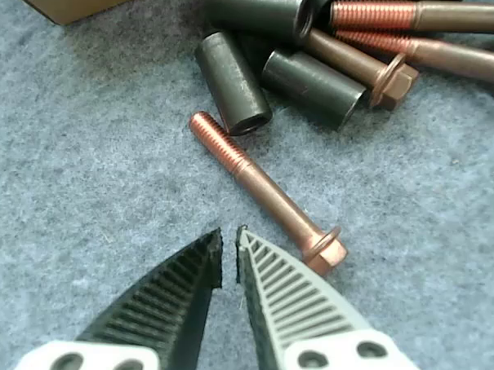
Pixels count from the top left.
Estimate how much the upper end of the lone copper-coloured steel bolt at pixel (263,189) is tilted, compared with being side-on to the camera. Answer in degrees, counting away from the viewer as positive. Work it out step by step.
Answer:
Ends: upper (192,115); lower (337,265)
Axis, lower to upper (right, down, forward): [-0.66, -0.70, 0.27]
Result: 14
